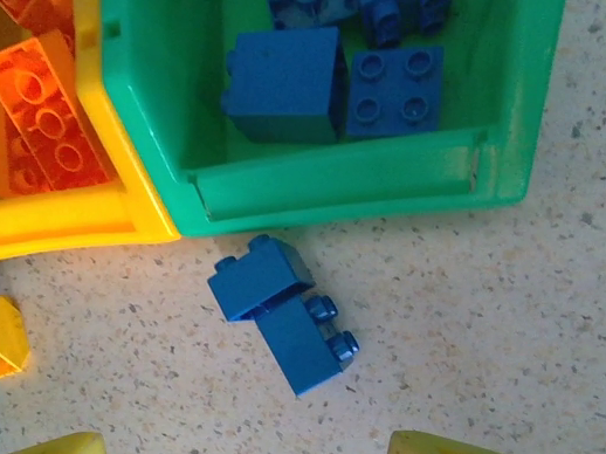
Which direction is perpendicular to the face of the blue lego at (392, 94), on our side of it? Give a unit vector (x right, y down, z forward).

(-0.17, -0.12, -0.98)

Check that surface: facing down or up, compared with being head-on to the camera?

up

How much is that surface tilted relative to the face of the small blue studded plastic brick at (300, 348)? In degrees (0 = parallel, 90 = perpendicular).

4°

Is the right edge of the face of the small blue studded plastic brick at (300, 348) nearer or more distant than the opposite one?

nearer

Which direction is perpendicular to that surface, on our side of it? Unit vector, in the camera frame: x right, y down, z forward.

(-0.22, -0.18, -0.96)

